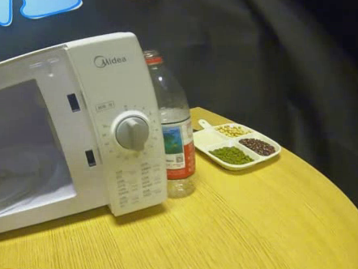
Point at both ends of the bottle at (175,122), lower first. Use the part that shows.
(183,197) and (154,49)
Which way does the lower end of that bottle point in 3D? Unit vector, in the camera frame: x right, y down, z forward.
x=0.10, y=0.97, z=0.23
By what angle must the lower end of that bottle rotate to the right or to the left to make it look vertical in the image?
turn it 11° left
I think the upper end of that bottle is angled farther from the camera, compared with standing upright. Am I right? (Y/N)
Y
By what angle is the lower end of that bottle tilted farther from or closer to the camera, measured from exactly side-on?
12° farther
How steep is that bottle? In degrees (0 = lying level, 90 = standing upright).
80°
